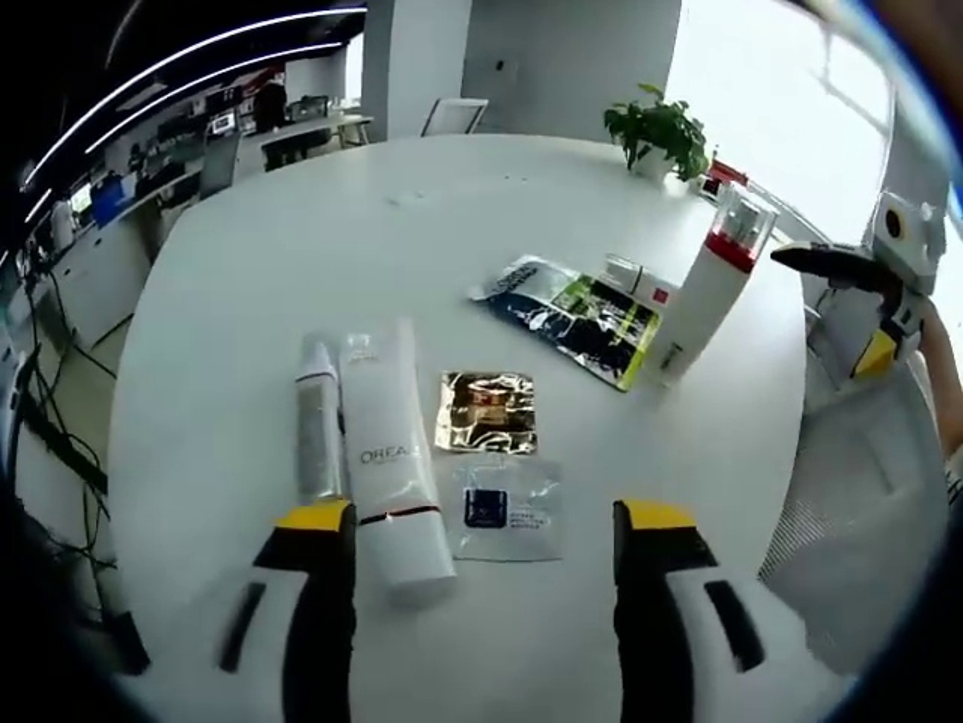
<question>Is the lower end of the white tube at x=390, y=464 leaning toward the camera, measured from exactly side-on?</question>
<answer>Yes</answer>
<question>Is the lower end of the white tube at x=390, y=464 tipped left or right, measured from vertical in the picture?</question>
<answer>Right</answer>
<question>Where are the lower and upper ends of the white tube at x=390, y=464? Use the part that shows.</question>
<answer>x=421, y=601 and x=375, y=322</answer>
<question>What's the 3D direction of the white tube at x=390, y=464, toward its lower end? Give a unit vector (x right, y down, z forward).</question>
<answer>x=0.29, y=0.67, z=-0.68</answer>
